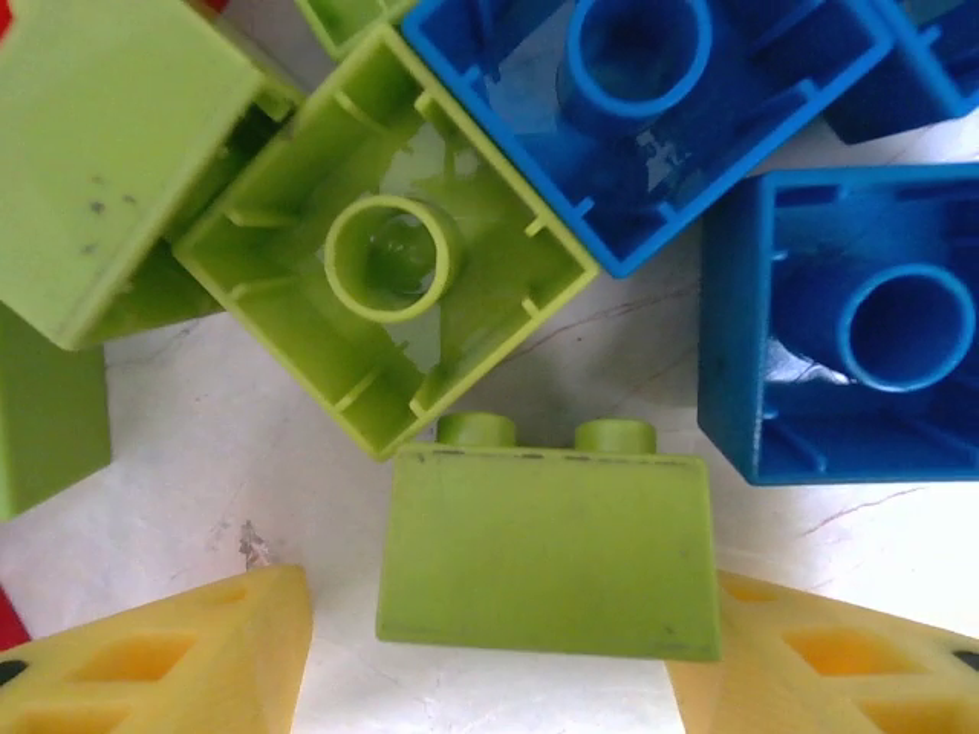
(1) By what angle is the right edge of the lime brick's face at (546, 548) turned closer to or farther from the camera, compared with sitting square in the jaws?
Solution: 2° closer to the camera
